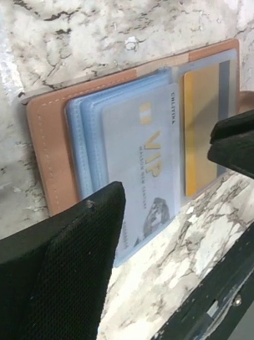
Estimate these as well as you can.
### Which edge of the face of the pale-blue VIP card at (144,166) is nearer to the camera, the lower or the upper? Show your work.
Normal (right, down, forward): x=0.68, y=0.30, z=-0.67
Result: upper

